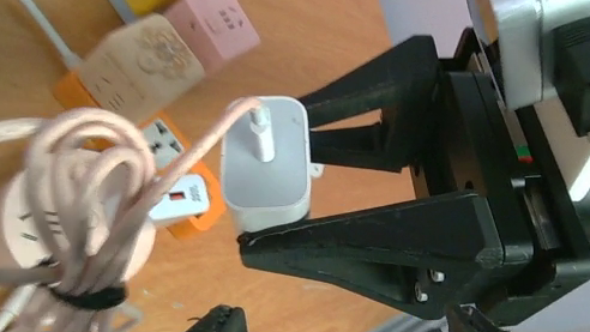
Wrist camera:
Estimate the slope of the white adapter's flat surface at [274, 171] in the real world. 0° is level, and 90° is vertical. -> 46 degrees.
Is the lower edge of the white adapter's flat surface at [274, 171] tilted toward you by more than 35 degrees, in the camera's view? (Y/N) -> N
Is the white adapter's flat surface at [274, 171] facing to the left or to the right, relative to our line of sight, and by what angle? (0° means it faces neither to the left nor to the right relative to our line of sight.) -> To the left by 3 degrees.
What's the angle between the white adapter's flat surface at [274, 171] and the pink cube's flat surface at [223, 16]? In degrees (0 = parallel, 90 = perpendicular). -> 46 degrees.
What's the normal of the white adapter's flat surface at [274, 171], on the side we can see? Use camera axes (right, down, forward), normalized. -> [-0.01, -0.42, -0.91]
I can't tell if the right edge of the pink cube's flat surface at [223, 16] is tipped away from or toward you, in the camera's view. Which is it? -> Away from me.
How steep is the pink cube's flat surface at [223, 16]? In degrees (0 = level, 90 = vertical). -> 0 degrees.
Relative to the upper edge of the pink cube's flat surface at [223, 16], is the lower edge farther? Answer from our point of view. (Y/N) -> N
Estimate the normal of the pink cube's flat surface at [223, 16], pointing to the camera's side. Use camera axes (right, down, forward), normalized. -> [0.71, -0.30, -0.64]
